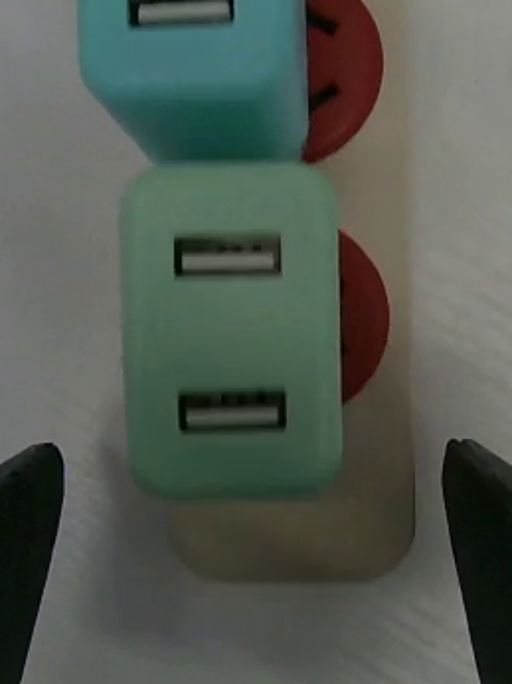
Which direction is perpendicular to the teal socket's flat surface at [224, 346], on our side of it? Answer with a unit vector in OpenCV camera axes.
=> (-0.05, 0.05, -1.00)
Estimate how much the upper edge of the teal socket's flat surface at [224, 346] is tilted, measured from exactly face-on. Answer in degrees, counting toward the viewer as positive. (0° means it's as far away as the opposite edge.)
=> 3
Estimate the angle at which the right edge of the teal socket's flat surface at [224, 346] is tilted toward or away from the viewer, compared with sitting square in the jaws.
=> Toward by 1°
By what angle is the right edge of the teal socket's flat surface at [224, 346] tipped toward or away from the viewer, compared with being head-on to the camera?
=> Toward by 5°
